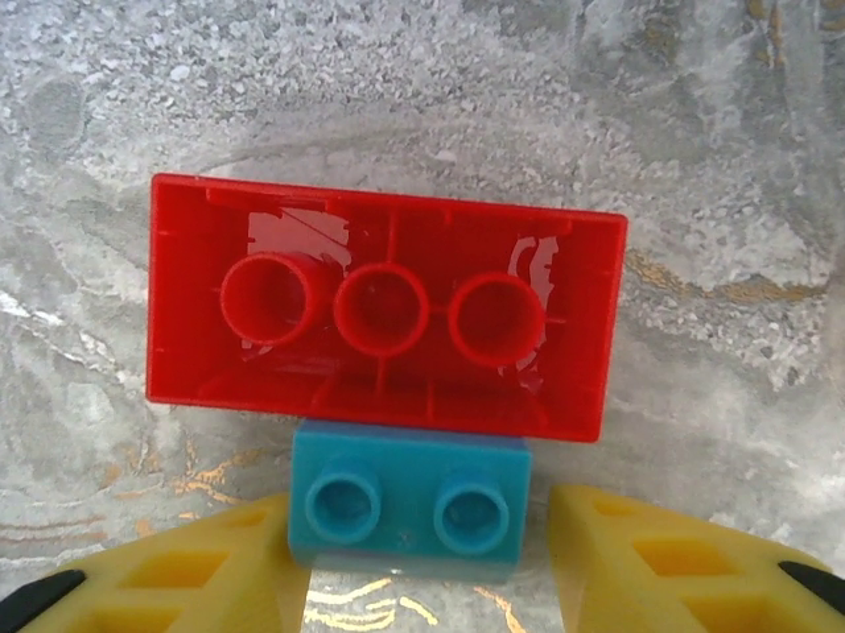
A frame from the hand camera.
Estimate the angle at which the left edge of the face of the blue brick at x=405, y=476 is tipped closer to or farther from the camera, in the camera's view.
Farther from the camera by 3°
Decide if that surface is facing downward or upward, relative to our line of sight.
Downward
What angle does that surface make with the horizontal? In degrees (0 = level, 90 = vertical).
2°
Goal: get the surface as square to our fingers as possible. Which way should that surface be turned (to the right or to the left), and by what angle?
0°
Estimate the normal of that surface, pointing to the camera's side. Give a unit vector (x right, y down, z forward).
(-0.01, 0.08, -1.00)
